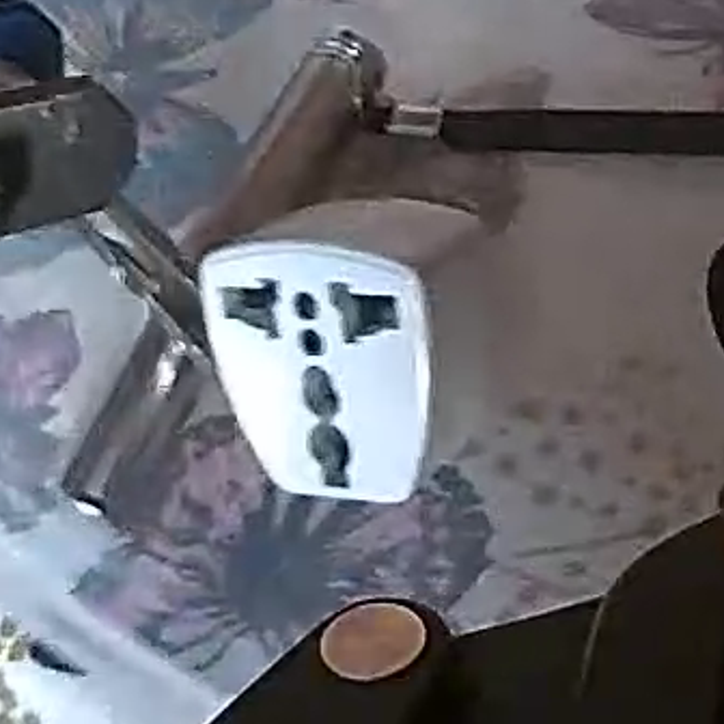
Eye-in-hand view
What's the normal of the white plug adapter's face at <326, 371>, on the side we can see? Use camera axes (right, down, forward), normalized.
(-0.41, 0.29, -0.87)
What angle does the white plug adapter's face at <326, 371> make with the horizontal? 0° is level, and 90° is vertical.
47°.
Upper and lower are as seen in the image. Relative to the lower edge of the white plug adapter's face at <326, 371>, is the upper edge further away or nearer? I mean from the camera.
Nearer.
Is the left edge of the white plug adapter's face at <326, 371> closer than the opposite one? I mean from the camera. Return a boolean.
False
